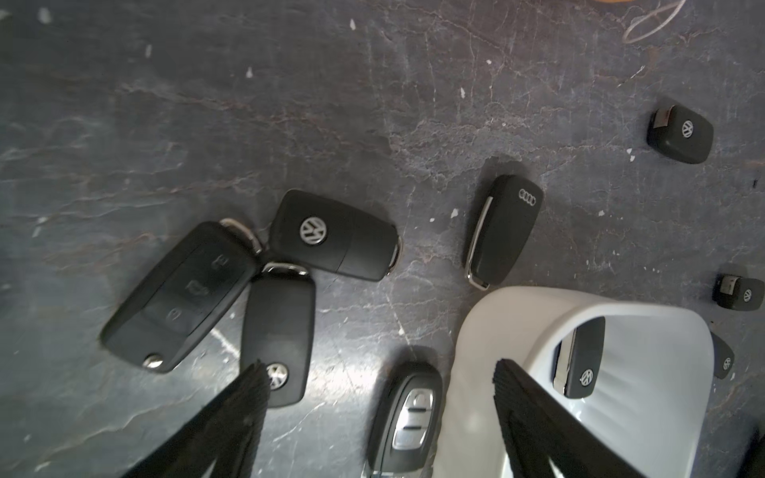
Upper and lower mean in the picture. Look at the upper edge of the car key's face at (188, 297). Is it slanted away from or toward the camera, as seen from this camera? Toward.
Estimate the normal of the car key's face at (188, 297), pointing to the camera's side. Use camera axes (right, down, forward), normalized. x=0.42, y=0.15, z=-0.90
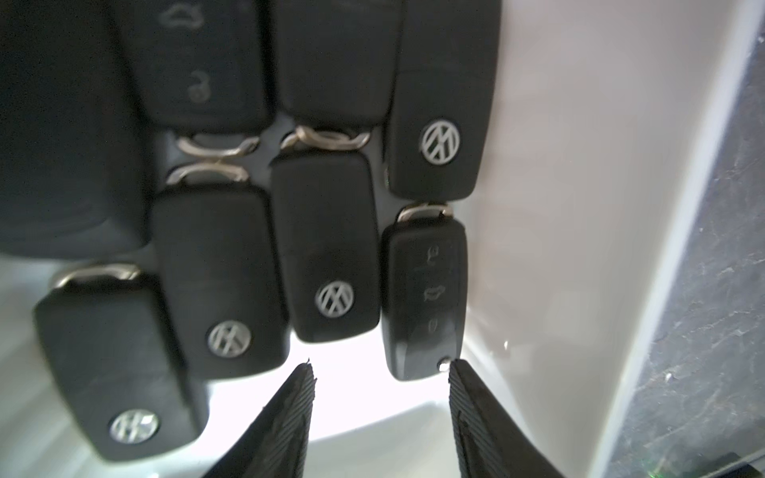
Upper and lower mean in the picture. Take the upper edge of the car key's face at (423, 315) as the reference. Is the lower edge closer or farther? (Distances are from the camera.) Farther.
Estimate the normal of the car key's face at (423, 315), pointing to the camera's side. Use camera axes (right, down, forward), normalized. x=0.22, y=0.34, z=-0.92
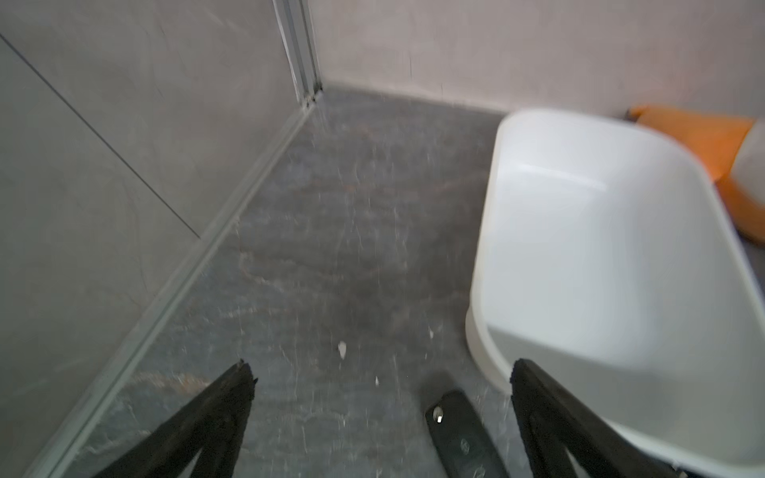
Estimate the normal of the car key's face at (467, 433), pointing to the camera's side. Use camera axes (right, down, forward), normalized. x=-0.04, y=-0.53, z=-0.85
